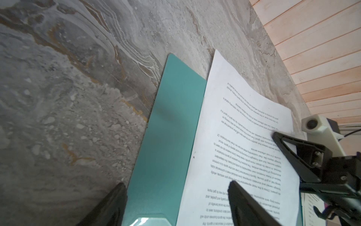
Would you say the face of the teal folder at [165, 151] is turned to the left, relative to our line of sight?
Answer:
no
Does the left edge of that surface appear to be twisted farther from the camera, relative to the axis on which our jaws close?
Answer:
no
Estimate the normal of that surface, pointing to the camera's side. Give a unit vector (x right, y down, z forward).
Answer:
[0.59, -0.14, -0.79]
